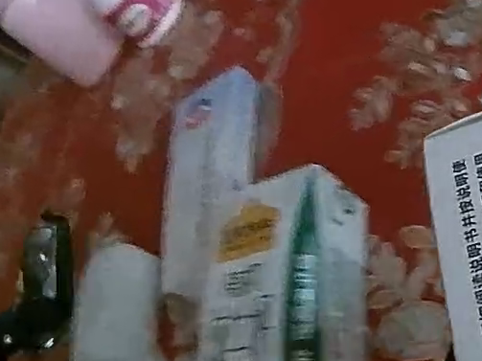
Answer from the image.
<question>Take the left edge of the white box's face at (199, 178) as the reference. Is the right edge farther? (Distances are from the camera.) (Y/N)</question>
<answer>N</answer>
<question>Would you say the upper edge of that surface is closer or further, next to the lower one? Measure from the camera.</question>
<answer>further</answer>
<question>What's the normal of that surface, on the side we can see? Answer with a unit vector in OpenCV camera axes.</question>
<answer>x=-0.70, y=-0.43, z=-0.57</answer>
